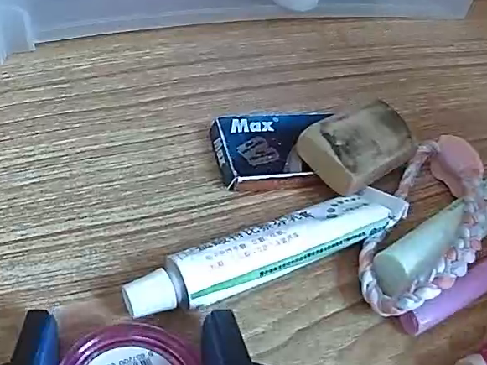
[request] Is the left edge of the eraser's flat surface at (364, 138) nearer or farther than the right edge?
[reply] Nearer.
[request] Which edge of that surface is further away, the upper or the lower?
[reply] Upper.
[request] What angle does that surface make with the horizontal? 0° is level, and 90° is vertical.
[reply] 2 degrees.
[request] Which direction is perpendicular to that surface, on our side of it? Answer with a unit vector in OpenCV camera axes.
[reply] (0.20, -0.63, -0.75)
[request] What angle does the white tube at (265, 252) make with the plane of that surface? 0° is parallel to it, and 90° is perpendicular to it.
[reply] 1 degree.
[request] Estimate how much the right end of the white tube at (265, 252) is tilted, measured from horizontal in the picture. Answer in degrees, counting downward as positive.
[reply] -21
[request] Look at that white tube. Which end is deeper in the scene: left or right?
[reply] Right.
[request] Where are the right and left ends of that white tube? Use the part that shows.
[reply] (402, 196) and (124, 303)
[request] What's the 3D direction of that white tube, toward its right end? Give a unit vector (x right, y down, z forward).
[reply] (0.86, -0.27, 0.43)
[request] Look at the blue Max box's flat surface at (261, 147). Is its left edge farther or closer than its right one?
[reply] Closer.
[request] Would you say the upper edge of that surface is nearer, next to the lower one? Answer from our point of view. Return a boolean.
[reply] False
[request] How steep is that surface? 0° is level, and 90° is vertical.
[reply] 3 degrees.
